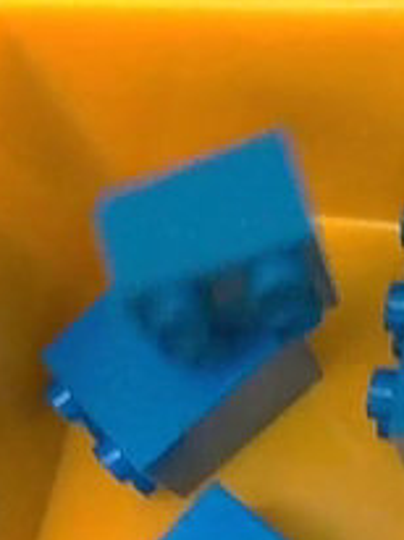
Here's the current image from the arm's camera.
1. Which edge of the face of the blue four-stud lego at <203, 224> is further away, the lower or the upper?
Upper
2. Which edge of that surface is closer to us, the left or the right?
Right
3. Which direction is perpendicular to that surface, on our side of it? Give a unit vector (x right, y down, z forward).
[-0.24, -0.40, -0.89]
